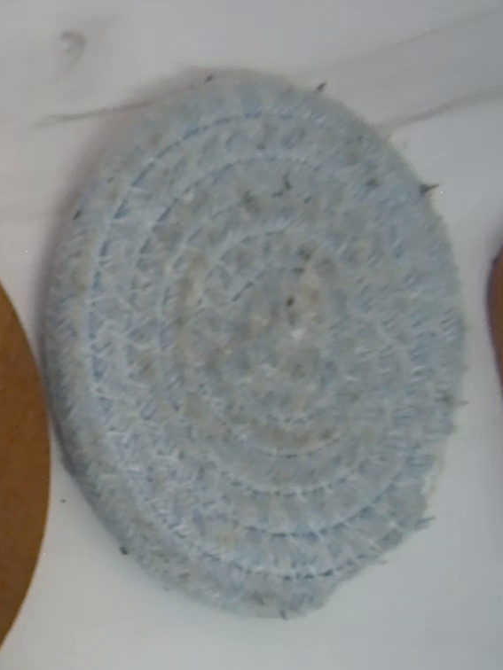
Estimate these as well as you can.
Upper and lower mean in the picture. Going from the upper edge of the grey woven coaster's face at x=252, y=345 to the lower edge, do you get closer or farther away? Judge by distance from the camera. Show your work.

Normal (right, down, forward): (0.73, -0.20, -0.66)
Result: closer

